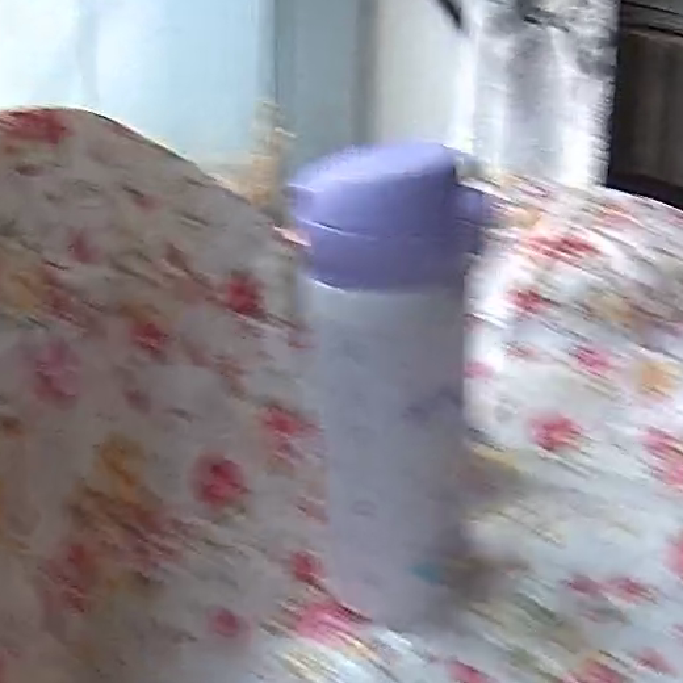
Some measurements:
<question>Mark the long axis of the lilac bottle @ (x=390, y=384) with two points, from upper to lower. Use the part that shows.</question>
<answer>(x=384, y=144) and (x=401, y=626)</answer>
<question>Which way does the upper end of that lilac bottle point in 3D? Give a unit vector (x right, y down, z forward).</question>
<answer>[-0.07, -0.92, -0.40]</answer>
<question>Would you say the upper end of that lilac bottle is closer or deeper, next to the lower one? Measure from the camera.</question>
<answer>Closer.</answer>
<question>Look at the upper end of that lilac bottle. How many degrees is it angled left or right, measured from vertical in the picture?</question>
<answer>2° left.</answer>
